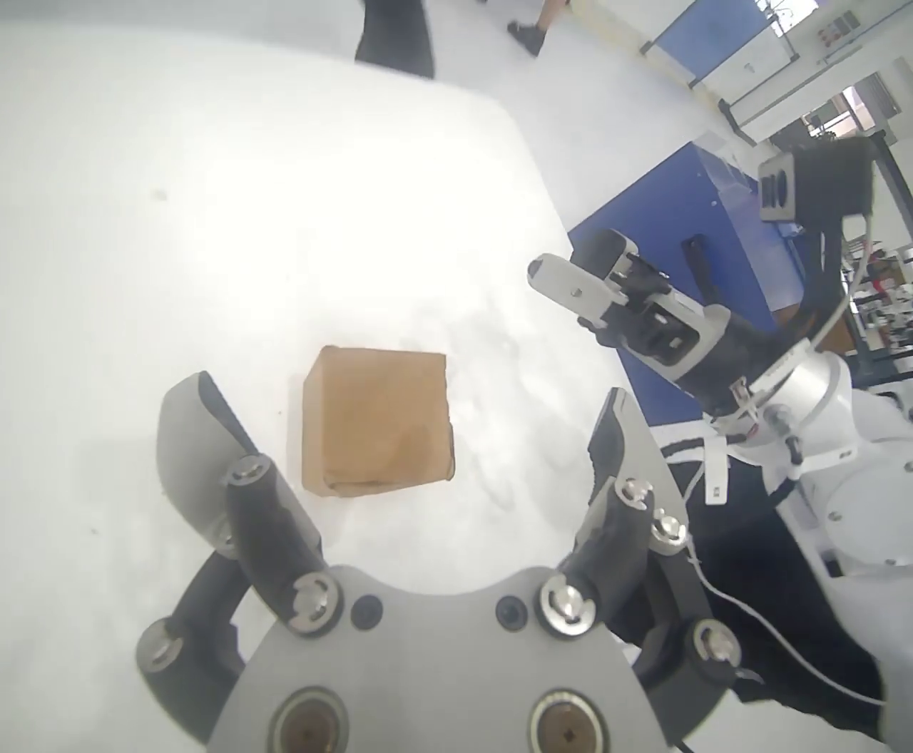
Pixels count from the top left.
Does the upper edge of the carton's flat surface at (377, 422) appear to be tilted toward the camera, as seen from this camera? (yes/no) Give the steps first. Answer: Normal (right, down, forward): x=0.49, y=-0.27, z=-0.83
Result: no
